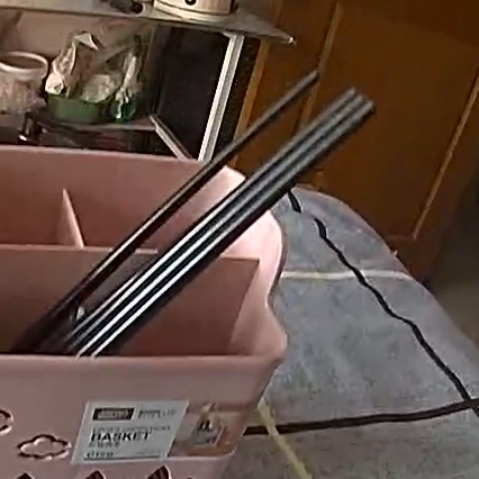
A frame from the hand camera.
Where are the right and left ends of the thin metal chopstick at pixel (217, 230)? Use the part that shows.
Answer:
(367, 98) and (67, 366)
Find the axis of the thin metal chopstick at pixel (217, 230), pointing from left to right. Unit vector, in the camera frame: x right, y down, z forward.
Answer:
x=0.73, y=-0.65, z=-0.21
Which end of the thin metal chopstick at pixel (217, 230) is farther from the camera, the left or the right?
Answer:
left
